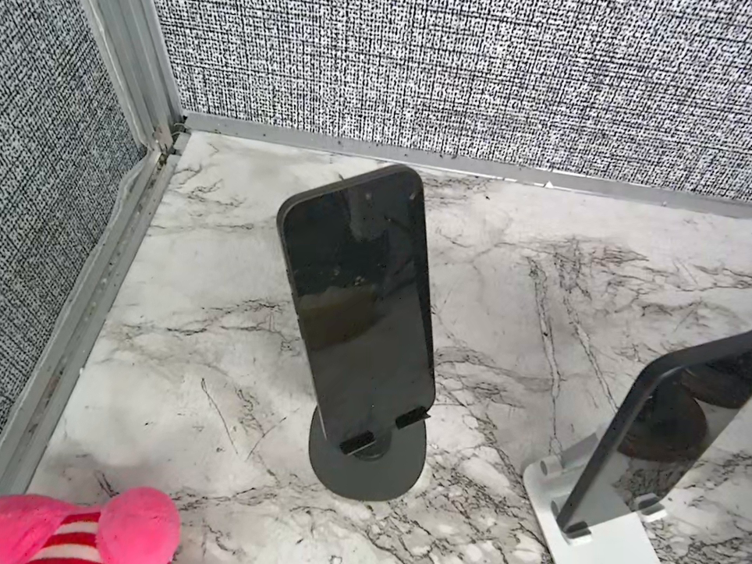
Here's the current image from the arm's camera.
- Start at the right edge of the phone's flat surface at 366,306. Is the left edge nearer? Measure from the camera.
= Yes
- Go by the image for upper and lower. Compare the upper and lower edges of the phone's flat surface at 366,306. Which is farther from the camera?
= Lower
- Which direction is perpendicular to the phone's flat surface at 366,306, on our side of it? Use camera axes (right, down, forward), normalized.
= [0.43, 0.44, -0.79]
